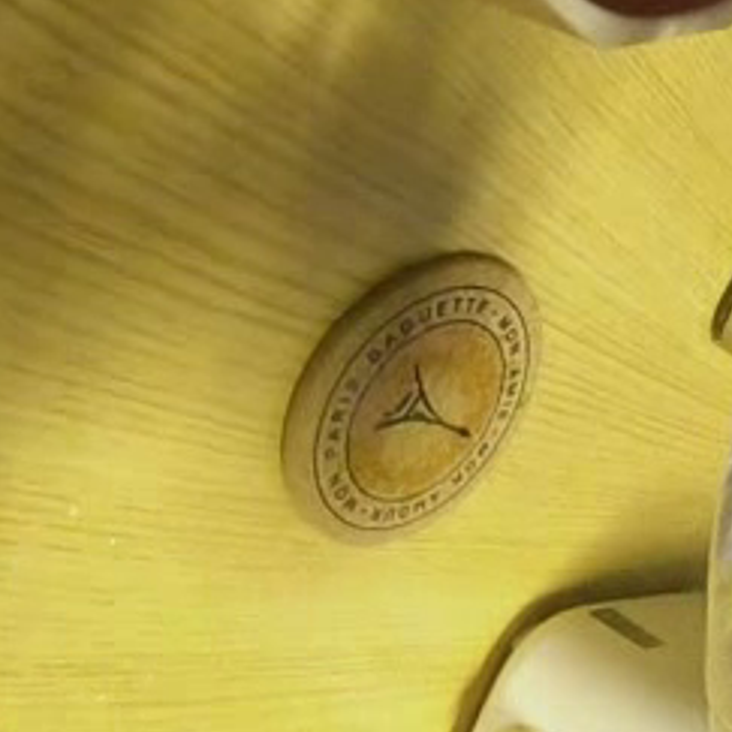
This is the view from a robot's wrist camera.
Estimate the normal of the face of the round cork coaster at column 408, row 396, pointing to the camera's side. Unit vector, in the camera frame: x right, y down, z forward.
[0.64, 0.35, -0.69]
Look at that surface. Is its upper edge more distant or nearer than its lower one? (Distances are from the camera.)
nearer
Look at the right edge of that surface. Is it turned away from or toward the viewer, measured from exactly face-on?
away
